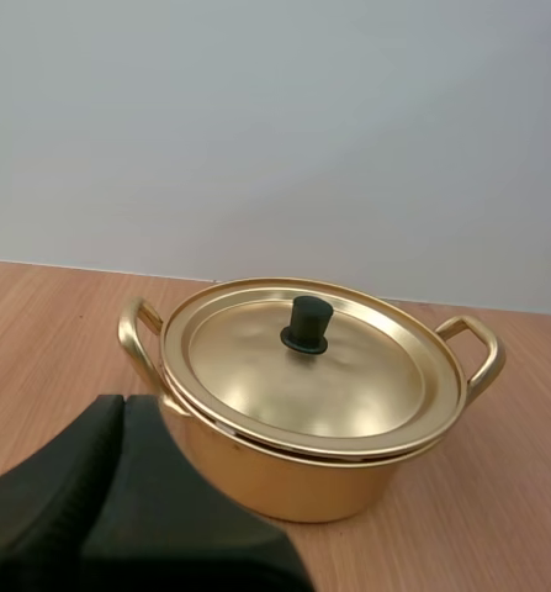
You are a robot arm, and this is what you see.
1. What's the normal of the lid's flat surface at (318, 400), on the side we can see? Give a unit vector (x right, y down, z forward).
(0.14, -0.86, -0.48)
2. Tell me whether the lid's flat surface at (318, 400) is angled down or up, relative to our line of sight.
Up
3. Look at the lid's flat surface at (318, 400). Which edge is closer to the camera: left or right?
Left
